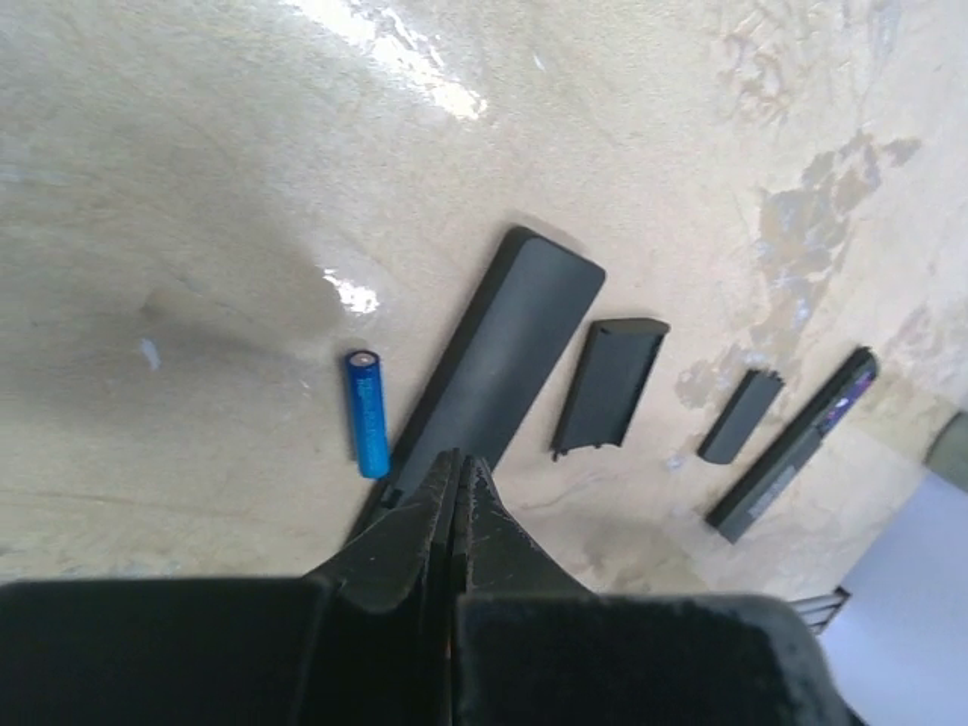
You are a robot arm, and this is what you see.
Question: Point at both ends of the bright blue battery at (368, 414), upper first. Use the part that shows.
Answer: (362, 351) and (375, 478)

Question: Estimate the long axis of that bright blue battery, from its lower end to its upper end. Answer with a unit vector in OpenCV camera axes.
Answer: [0.01, -0.86, -0.50]

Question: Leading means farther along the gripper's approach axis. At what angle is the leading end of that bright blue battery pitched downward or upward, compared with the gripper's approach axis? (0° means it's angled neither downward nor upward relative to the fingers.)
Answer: upward by 72 deg

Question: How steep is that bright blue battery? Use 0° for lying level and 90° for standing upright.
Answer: 3 deg

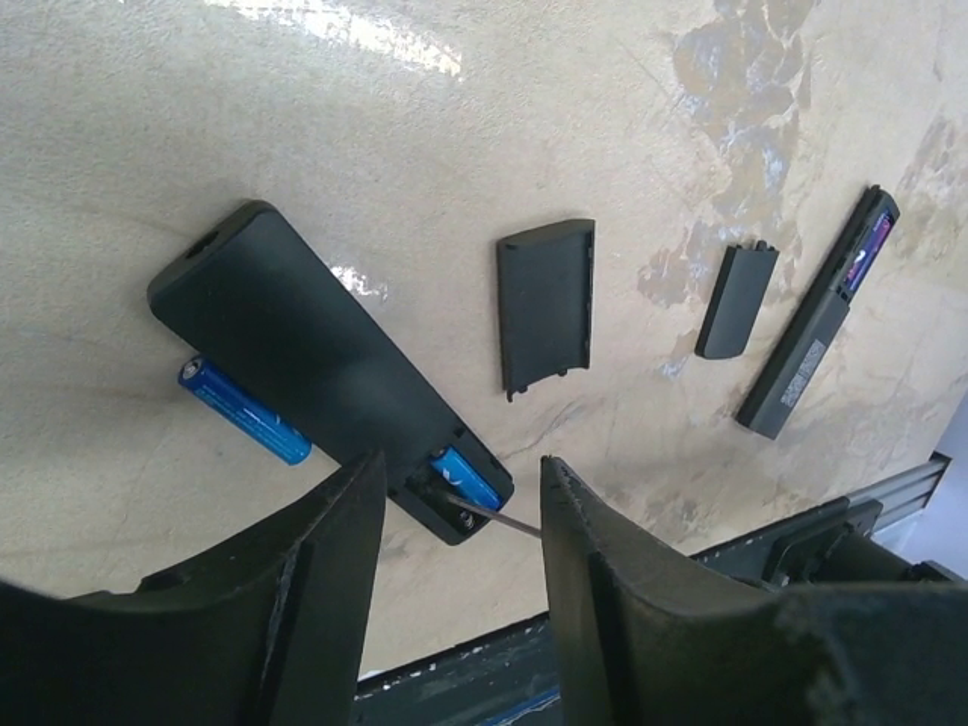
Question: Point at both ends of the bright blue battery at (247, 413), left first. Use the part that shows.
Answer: (184, 365) and (305, 458)

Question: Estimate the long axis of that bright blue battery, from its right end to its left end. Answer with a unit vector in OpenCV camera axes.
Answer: [-0.49, -0.62, -0.62]

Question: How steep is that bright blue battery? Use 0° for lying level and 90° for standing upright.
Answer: 4 deg

